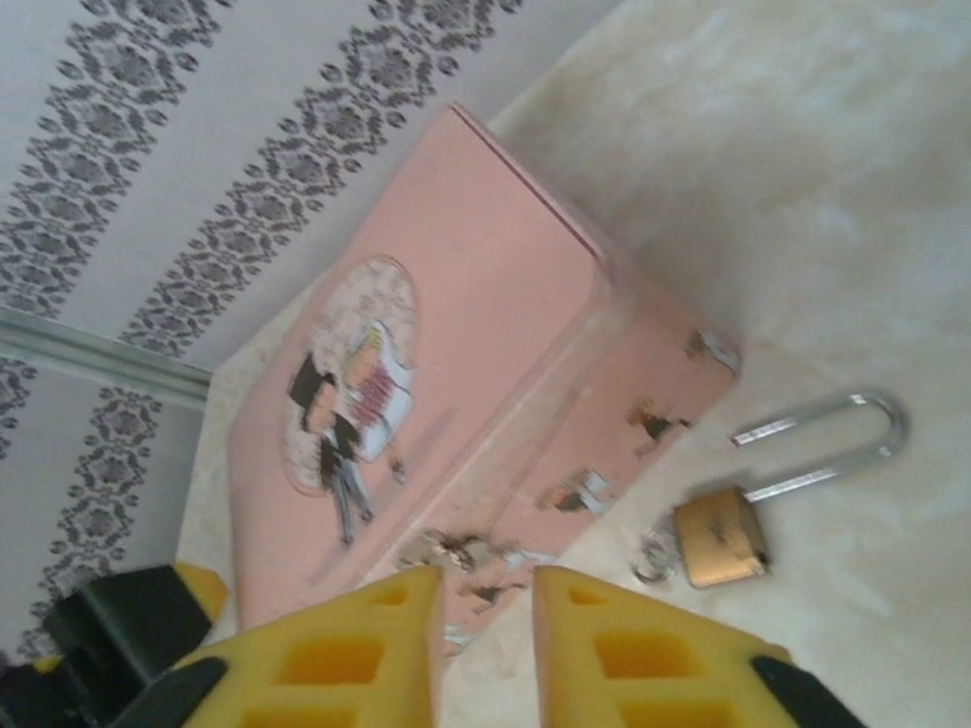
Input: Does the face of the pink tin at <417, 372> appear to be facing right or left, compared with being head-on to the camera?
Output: left
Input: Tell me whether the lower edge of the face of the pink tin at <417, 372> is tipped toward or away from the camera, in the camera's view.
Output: toward
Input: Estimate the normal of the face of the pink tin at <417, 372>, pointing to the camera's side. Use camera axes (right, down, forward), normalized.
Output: x=-0.73, y=-0.30, z=-0.61
